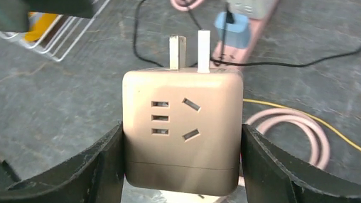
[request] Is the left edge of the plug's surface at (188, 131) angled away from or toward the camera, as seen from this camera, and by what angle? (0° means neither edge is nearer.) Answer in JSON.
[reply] {"direction": "away", "degrees": 11}
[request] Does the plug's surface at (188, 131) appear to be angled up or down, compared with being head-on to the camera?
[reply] down
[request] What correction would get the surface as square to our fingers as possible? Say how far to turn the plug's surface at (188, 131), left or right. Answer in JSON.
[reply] {"turn": "right", "degrees": 15}
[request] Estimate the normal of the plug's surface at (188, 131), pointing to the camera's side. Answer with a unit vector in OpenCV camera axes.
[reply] (-0.22, 0.15, -0.96)
